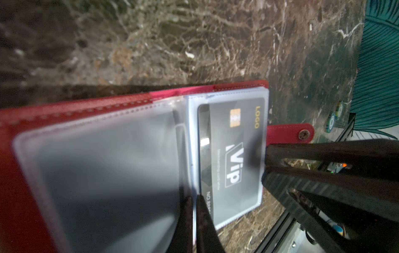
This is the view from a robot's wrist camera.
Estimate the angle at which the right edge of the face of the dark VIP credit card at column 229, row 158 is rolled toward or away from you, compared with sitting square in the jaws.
25 degrees away
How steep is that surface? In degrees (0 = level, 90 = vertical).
9 degrees
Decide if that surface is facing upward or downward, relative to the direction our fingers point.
up
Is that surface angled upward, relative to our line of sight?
no
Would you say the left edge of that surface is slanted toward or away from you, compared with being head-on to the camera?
toward
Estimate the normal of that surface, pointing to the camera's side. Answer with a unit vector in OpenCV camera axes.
(0.48, 0.22, -0.85)
